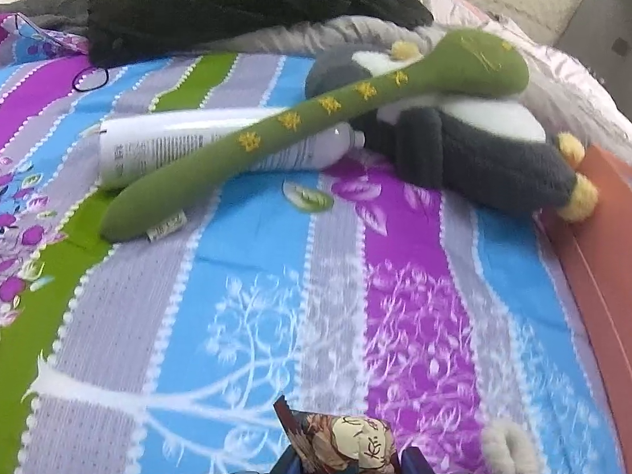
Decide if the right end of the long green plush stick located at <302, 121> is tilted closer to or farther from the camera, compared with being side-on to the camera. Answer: Farther
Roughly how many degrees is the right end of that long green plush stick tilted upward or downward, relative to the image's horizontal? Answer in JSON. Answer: {"direction": "up", "degrees": 24}
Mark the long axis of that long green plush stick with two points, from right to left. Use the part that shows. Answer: <521, 50> and <102, 236>
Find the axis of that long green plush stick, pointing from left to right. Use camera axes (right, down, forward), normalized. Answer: x=0.80, y=-0.49, z=0.34
